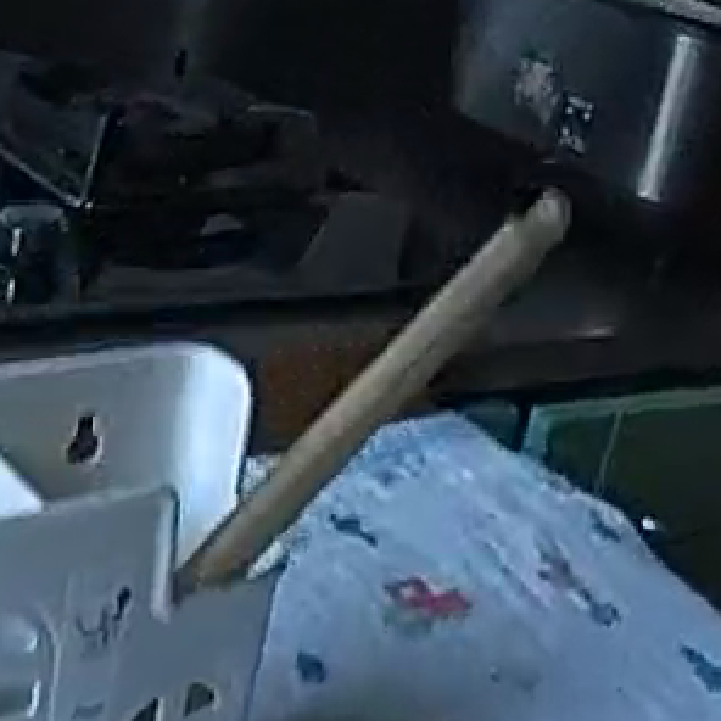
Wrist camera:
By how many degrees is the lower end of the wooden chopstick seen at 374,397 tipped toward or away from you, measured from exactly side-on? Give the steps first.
Ends: lower 183,597; upper 563,198
Axis, upper to lower (right, down, forward): [-0.58, 0.63, 0.52]
Result: Away by 33 degrees.

